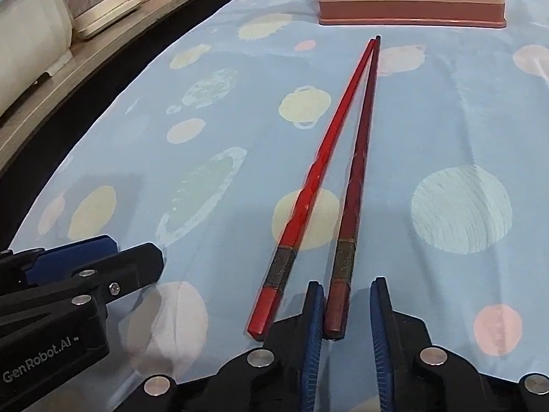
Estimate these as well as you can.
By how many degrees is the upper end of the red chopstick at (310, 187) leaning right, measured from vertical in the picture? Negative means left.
21

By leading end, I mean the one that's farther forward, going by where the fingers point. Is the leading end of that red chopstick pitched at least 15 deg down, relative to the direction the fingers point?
No

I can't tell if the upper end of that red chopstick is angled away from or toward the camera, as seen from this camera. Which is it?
Away

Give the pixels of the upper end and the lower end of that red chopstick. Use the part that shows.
(373, 38) and (254, 339)

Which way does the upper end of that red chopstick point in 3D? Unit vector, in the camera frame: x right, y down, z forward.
x=0.35, y=-0.77, z=0.53

